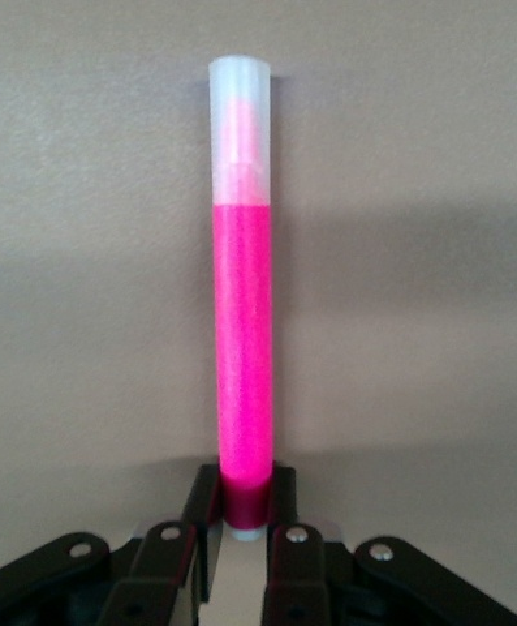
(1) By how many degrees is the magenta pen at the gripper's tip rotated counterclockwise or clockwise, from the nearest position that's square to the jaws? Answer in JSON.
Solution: {"direction": "none", "degrees": 0}
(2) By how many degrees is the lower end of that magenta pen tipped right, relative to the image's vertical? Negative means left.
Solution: 1
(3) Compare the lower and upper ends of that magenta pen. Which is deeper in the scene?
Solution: lower
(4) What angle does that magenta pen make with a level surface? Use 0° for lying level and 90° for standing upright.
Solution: 5°
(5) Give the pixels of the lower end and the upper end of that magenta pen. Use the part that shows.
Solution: (248, 539) and (239, 56)
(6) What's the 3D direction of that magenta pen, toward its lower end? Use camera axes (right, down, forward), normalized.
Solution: [0.01, 0.99, 0.15]
